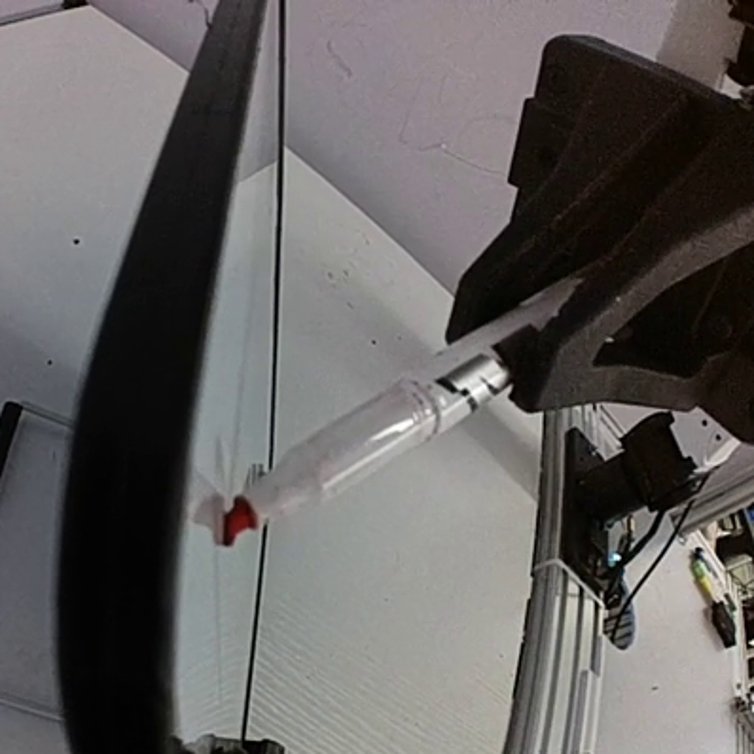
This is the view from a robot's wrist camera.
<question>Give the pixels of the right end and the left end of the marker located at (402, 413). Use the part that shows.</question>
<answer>(580, 281) and (221, 538)</answer>
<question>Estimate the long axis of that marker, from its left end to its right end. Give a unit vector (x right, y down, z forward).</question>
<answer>x=0.71, y=-0.47, z=0.53</answer>
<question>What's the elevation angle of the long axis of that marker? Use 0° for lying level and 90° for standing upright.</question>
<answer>24 degrees.</answer>
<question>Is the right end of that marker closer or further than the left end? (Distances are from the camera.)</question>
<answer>Further.</answer>
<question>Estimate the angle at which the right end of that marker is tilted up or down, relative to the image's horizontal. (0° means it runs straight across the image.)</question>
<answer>36 degrees up.</answer>
